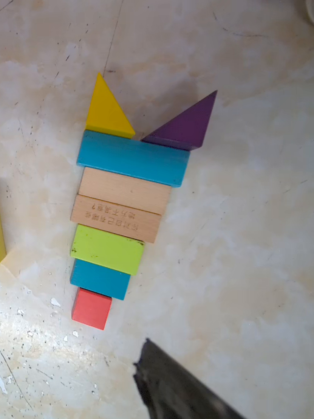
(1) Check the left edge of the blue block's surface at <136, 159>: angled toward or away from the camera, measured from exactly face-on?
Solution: Toward the camera
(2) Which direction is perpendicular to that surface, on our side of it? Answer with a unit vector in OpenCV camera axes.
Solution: (0.31, 0.04, -0.95)
